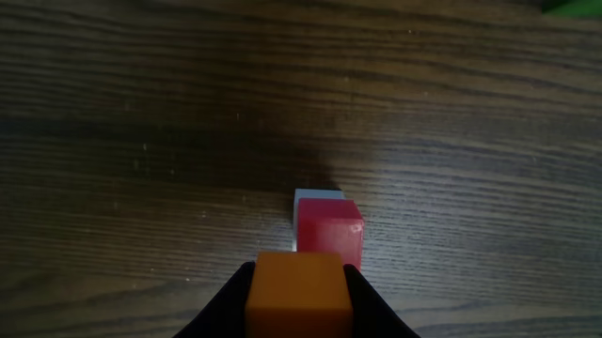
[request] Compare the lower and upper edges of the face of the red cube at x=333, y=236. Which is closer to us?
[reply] The upper edge
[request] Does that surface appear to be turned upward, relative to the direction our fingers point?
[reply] Yes
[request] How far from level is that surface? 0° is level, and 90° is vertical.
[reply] 5 deg
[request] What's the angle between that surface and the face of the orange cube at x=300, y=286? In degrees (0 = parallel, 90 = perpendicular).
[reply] 74 deg
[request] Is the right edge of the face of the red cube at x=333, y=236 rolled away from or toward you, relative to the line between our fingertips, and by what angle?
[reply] 5 deg away from me
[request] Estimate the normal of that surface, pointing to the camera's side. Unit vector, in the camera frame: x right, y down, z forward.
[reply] x=0.04, y=0.09, z=-1.00
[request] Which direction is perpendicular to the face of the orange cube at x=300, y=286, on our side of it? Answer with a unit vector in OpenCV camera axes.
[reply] x=0.04, y=-0.94, z=-0.35
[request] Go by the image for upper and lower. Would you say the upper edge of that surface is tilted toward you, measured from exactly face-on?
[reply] No
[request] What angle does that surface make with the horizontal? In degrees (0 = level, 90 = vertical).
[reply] 79 deg
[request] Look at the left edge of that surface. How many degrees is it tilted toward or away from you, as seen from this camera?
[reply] 4 deg toward me
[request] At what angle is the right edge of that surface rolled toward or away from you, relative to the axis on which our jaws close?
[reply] 3 deg away from me
